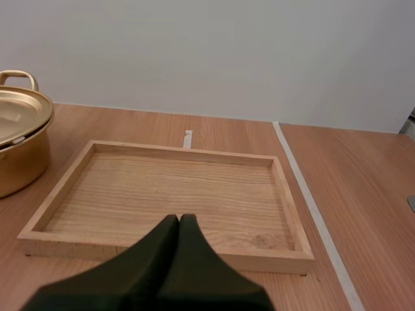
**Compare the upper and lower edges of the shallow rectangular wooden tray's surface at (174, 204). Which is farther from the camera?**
the upper edge

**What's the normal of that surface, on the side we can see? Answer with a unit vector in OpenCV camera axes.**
[0.09, -0.81, -0.58]

